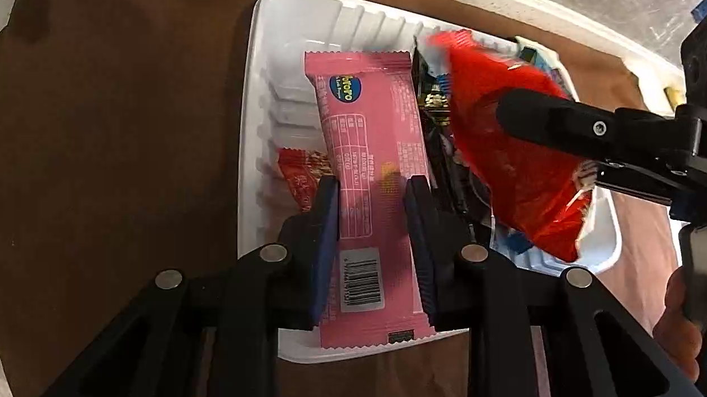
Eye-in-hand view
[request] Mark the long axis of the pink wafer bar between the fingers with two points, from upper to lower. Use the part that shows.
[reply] (x=373, y=49) and (x=374, y=349)
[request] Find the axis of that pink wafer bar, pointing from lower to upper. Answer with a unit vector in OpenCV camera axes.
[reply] (0.01, -0.99, 0.10)
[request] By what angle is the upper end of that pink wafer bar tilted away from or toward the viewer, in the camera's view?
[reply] 7 degrees away from the viewer
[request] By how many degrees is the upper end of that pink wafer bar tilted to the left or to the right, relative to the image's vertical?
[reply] 0 degrees
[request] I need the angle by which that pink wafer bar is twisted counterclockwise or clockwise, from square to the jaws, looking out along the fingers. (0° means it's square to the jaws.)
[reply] 0 degrees
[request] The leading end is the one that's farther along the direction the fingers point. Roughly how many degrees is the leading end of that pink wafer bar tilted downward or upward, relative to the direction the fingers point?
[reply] 53 degrees upward
